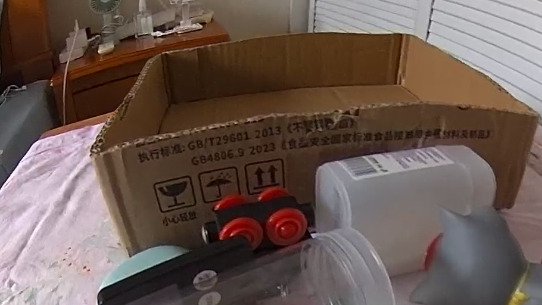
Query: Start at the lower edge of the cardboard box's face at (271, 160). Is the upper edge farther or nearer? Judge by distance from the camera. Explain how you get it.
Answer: Normal (right, down, forward): [0.12, 0.42, -0.90]
Result: nearer
